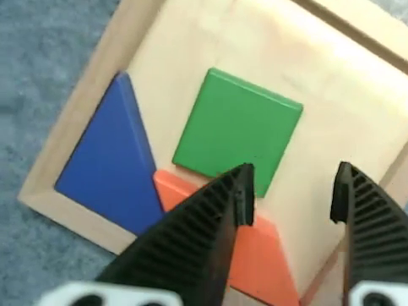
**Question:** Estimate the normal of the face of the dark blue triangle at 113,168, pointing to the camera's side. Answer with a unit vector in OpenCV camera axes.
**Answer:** [-0.20, 0.27, -0.94]

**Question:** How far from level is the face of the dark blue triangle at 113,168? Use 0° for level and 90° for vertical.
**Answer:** 5 degrees

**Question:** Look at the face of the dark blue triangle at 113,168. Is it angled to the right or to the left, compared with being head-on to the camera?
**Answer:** left

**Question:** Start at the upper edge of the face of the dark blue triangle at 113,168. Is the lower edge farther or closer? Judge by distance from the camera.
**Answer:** farther

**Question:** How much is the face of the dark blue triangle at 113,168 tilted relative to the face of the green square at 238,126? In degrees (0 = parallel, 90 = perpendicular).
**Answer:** 1 degree

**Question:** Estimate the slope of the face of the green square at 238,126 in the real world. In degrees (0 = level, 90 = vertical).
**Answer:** 6 degrees

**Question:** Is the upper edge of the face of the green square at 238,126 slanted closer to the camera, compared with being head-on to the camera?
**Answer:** yes

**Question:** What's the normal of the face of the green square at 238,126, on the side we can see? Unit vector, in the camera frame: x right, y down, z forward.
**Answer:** [-0.21, 0.29, -0.93]

